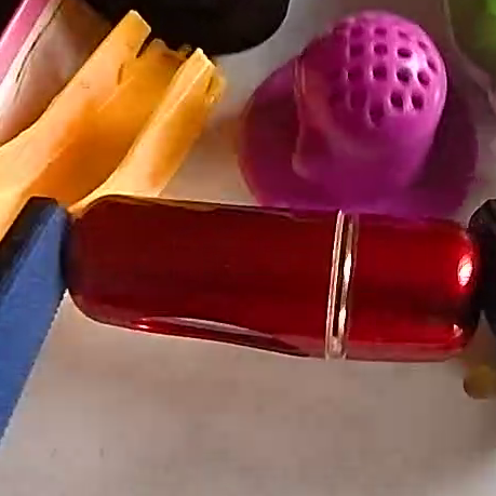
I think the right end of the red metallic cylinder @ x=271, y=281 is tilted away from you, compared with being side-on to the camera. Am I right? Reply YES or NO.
NO
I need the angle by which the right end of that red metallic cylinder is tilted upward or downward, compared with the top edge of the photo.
7 deg downward
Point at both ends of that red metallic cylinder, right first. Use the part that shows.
x=478, y=298 and x=66, y=248
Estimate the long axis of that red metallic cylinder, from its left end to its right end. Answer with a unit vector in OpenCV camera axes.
x=0.97, y=0.12, z=-0.22
